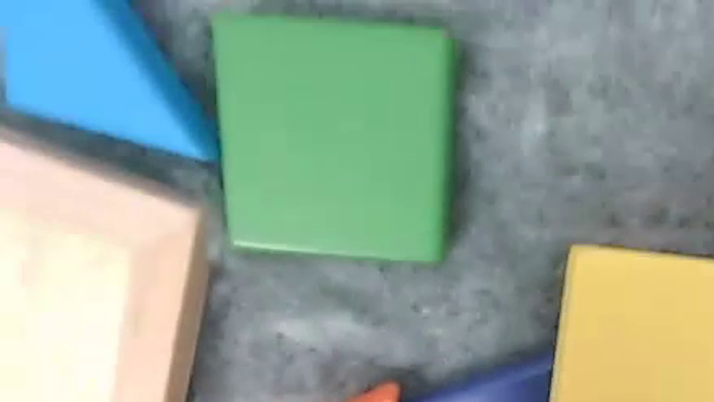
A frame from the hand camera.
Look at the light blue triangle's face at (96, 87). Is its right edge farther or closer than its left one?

closer

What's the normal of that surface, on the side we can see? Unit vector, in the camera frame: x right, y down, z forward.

[-0.31, 0.12, -0.94]

